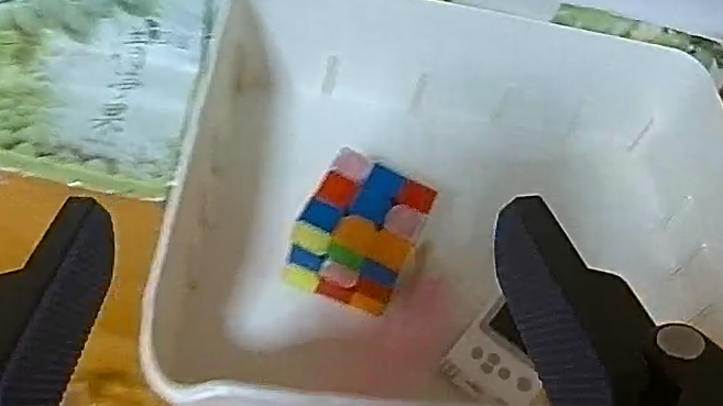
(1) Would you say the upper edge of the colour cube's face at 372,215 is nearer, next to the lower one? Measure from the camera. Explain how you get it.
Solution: Normal (right, down, forward): [0.23, -0.55, -0.80]
Result: no
